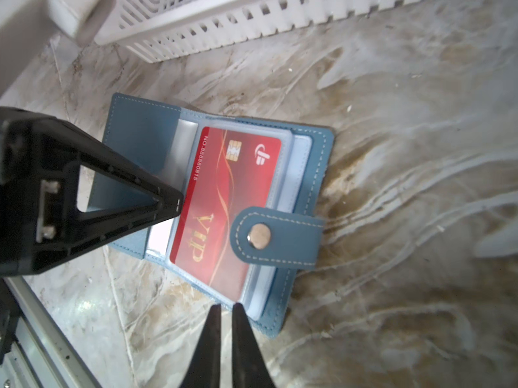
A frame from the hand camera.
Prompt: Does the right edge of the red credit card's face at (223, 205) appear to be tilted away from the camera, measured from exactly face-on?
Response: No

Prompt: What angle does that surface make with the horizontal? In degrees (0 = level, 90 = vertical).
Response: 2°

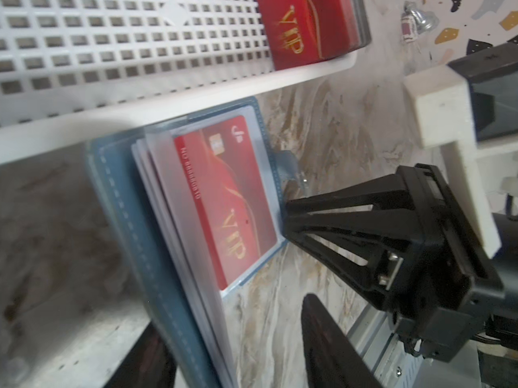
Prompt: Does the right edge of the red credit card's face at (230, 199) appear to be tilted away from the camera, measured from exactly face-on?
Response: Yes

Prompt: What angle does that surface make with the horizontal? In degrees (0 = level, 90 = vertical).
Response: 2°

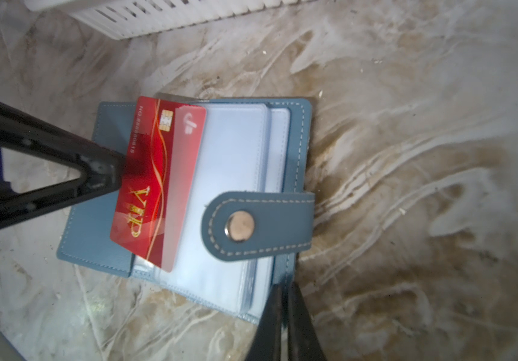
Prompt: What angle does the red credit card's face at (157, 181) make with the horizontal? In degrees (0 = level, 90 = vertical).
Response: 1°

